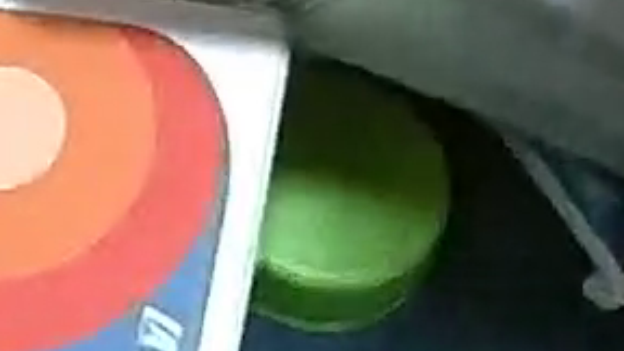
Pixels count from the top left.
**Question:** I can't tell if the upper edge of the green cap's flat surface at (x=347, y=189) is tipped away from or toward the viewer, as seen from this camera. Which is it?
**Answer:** Away

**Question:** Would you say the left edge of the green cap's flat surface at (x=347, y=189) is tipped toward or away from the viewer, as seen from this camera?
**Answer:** Toward

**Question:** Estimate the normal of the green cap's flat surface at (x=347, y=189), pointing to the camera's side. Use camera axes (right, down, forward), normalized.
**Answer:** [0.16, -0.41, -0.90]

